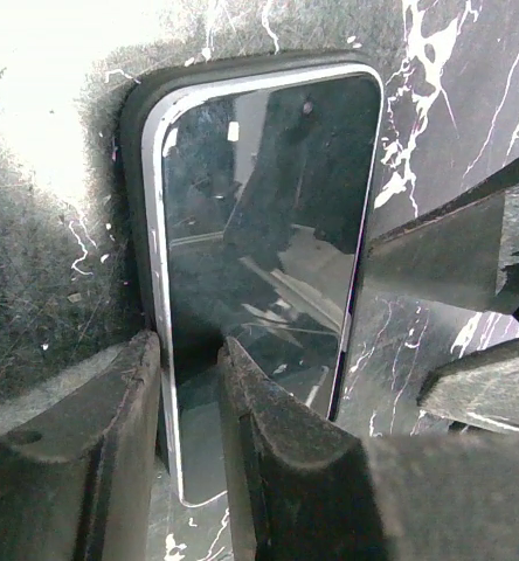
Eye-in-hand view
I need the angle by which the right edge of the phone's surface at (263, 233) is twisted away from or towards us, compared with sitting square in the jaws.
away by 31 deg
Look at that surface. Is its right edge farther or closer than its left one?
farther
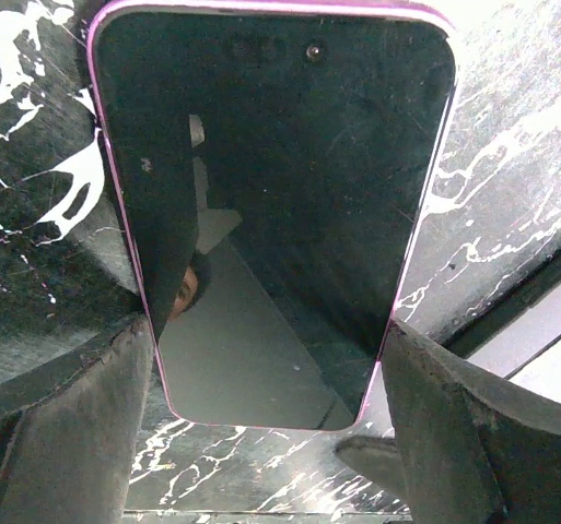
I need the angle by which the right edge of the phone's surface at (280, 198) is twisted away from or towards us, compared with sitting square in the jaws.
towards by 1 deg
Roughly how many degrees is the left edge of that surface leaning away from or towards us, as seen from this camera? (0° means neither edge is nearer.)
0 deg
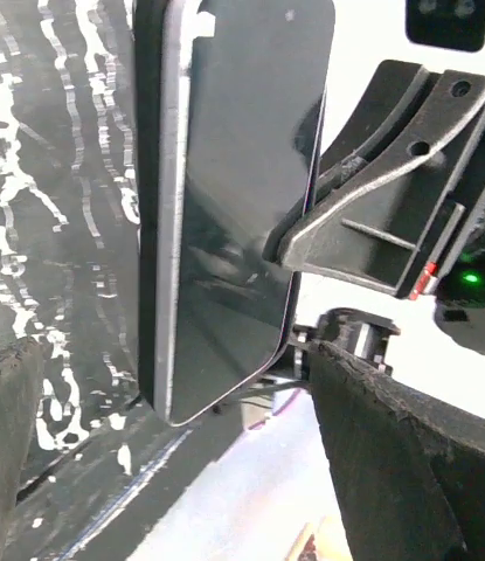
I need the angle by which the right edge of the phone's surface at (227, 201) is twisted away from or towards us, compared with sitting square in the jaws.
away by 41 deg
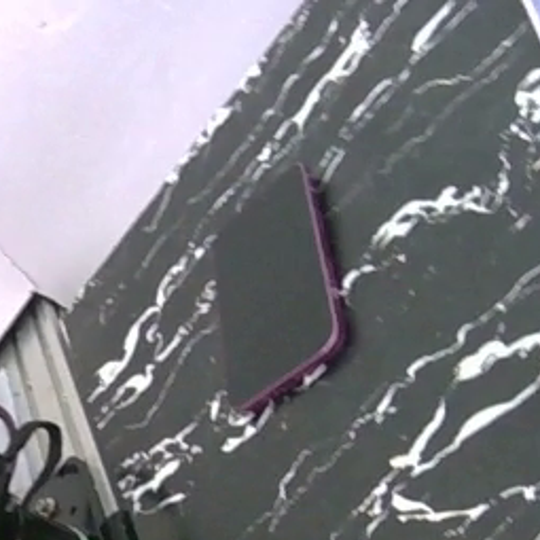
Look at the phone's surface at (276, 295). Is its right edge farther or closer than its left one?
closer
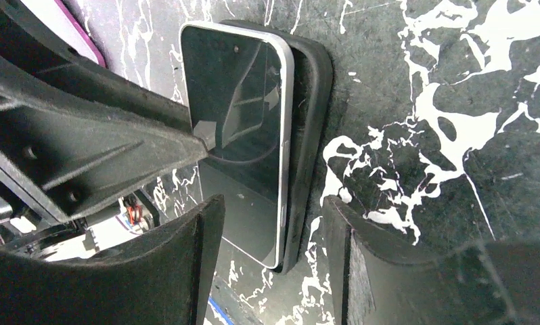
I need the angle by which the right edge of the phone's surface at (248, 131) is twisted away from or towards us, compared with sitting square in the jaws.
towards by 39 deg
